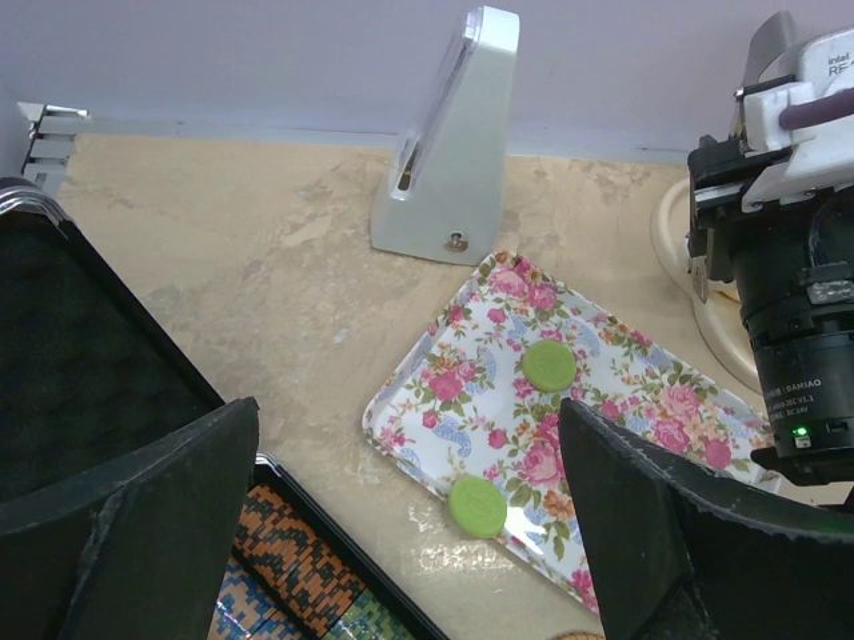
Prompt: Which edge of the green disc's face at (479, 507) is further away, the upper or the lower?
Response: Upper

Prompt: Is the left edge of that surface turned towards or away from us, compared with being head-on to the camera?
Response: Towards

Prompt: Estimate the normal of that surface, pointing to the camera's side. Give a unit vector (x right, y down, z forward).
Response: (0.26, -0.57, -0.78)

